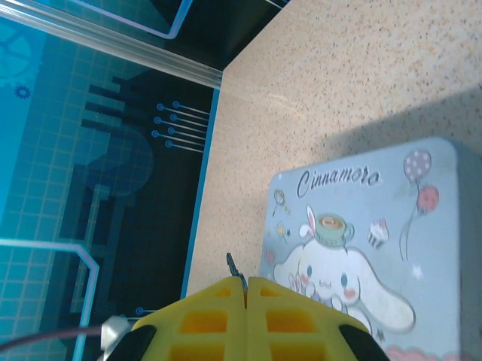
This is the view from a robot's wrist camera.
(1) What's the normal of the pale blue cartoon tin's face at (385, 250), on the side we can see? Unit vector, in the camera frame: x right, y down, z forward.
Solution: (-0.89, -0.18, -0.41)
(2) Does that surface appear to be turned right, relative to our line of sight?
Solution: no
